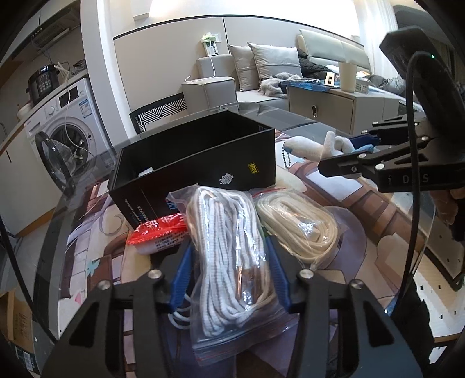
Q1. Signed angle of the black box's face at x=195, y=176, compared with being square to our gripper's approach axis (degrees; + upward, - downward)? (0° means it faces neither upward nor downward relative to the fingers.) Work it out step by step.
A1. Normal (right, down, forward): (0.44, 0.51, -0.74)
Fingers: (-0.02, -0.24, 0.97)
Result: -20

